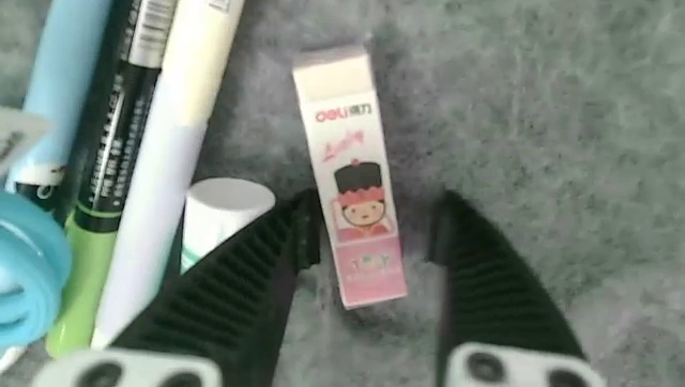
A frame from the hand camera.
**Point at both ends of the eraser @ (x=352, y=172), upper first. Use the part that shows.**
(x=328, y=48) and (x=378, y=303)

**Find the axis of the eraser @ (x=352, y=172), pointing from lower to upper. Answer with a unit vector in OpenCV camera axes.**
[-0.18, -0.88, -0.44]

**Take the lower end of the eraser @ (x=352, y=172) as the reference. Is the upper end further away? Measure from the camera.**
no

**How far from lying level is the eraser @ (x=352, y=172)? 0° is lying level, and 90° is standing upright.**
2 deg

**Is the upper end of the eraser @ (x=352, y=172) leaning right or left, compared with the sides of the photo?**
left

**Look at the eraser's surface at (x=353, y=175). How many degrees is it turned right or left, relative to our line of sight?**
right by 4 deg

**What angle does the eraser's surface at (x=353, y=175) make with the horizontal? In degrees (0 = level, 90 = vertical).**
1 deg

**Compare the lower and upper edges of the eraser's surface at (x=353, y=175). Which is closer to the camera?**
upper

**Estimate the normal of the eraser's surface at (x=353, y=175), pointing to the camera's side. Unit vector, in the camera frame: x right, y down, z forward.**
[0.04, 0.43, -0.90]

